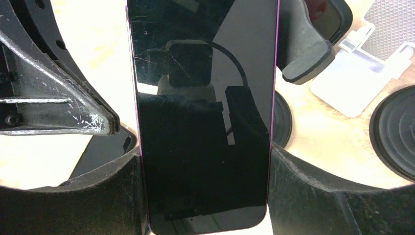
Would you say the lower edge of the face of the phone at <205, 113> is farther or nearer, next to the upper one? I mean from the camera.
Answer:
Farther
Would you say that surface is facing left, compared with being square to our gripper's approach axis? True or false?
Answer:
False
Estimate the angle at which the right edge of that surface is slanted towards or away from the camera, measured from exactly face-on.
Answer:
Away by 6 degrees
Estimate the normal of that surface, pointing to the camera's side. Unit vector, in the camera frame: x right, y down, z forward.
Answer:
(0.11, 0.20, -0.97)
